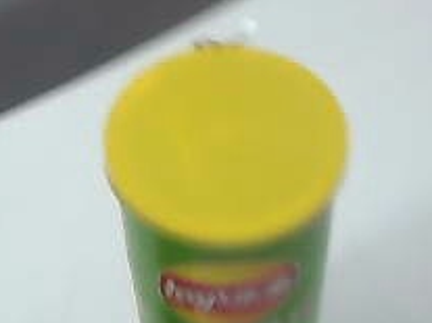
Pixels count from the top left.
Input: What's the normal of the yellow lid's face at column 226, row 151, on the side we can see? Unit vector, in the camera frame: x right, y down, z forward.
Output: [-0.06, -0.58, -0.81]
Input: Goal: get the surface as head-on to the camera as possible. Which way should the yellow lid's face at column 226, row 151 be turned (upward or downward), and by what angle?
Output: turn it downward by 36 degrees
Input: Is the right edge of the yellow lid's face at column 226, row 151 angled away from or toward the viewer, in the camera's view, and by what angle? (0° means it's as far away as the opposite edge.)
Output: toward the viewer by 3 degrees
